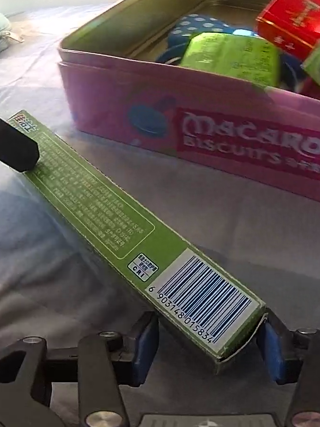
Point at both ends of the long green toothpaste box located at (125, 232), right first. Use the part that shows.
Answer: (247, 342) and (10, 118)
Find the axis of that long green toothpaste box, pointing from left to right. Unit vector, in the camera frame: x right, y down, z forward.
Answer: (0.68, 0.58, -0.45)
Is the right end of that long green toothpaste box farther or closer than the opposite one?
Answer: Closer.
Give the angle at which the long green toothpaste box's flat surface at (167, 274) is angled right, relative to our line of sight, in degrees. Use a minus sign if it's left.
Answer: -7
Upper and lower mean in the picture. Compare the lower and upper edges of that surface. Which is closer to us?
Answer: The lower edge.
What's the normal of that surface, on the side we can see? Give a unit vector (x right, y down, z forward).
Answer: (-0.12, -0.53, -0.84)
